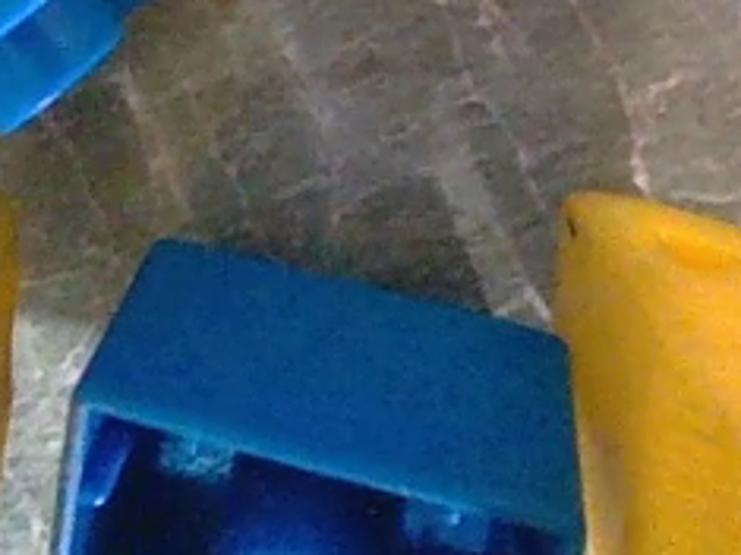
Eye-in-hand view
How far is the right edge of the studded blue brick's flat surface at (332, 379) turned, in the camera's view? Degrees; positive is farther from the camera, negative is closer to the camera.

10

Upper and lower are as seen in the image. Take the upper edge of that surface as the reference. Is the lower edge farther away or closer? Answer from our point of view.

closer

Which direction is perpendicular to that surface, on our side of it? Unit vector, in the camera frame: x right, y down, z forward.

x=0.13, y=-0.77, z=-0.63

